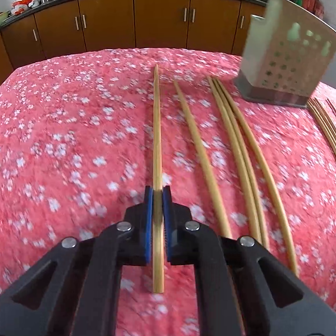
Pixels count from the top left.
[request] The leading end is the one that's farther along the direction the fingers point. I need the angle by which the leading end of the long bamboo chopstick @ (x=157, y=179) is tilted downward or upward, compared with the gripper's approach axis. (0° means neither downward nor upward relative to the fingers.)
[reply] Up by 37 degrees
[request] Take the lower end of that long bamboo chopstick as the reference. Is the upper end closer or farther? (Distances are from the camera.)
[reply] Farther
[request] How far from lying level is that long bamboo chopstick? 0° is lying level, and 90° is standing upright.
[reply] 1 degree
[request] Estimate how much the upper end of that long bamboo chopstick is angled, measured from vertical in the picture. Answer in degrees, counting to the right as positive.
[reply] -1
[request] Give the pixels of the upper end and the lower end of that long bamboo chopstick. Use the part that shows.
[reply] (x=156, y=64) and (x=158, y=293)
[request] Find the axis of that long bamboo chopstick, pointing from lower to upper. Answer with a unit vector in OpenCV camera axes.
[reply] x=-0.04, y=-0.85, z=0.52
